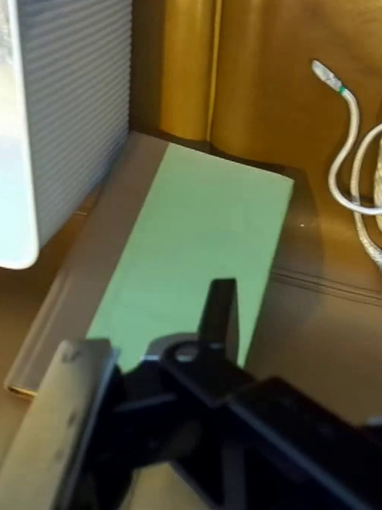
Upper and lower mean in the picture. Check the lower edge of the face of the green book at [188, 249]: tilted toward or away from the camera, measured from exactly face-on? Toward
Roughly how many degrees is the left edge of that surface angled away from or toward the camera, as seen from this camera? 3° toward
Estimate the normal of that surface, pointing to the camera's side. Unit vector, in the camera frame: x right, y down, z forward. [0.05, -0.45, -0.89]
